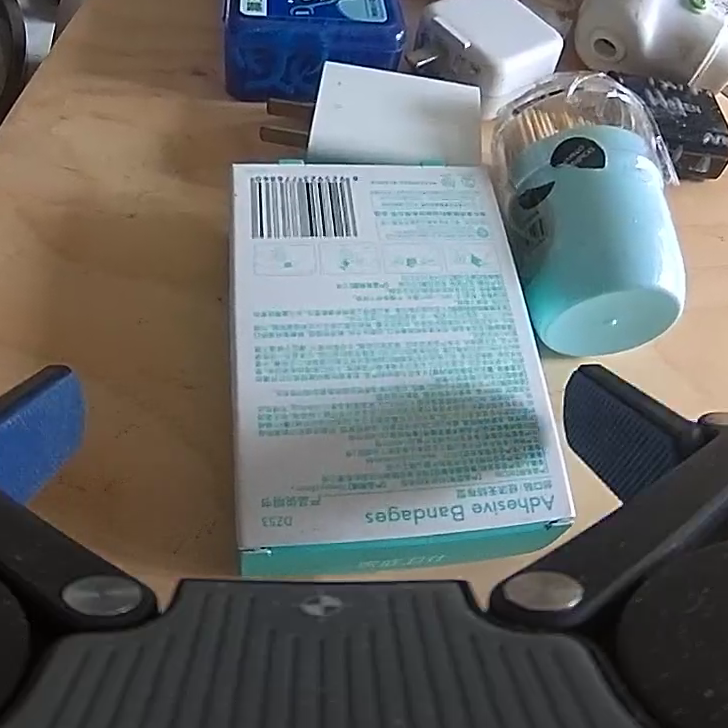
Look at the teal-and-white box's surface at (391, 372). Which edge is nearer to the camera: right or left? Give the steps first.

Normal (right, down, forward): x=0.14, y=-0.46, z=-0.88
Result: left

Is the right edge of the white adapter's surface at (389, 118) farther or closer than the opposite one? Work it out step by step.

Normal (right, down, forward): x=0.14, y=-0.47, z=-0.87
Result: farther

